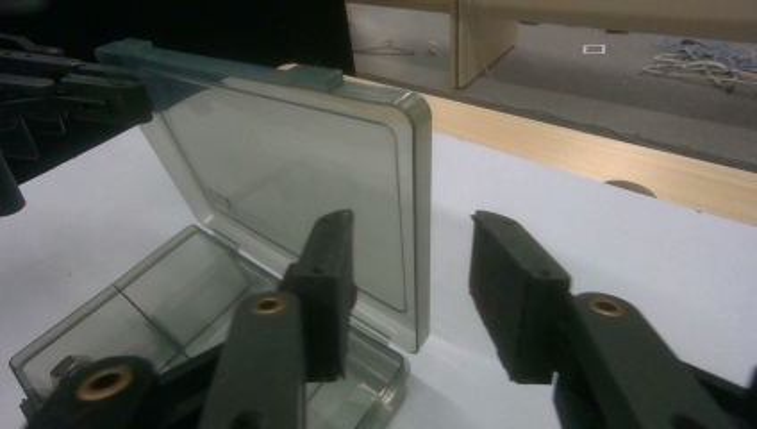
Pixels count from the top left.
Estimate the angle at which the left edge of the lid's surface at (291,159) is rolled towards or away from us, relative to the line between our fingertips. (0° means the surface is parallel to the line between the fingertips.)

Away by 36°.

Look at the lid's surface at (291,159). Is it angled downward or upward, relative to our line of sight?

Down.

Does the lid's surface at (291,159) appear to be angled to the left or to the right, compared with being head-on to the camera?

Left.

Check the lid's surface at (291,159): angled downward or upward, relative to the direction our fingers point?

Down.

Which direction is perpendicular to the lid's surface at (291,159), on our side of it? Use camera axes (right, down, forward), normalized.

x=-0.59, y=0.57, z=-0.57

